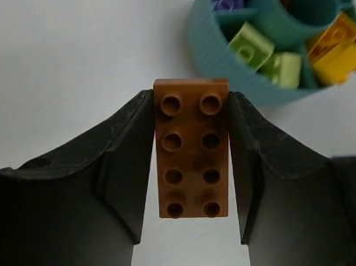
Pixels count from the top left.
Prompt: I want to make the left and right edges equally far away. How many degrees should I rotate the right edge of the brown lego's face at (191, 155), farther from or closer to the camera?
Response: Turn it 1 degree farther from the camera

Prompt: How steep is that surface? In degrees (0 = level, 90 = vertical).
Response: 34 degrees

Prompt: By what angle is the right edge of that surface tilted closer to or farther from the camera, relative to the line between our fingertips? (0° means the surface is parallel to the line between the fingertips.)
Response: 1 degree farther

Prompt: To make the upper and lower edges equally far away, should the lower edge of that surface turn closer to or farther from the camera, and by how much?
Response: Turn it 24 degrees closer to the camera

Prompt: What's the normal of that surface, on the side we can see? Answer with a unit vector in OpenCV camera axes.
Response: x=-0.06, y=0.36, z=-0.93

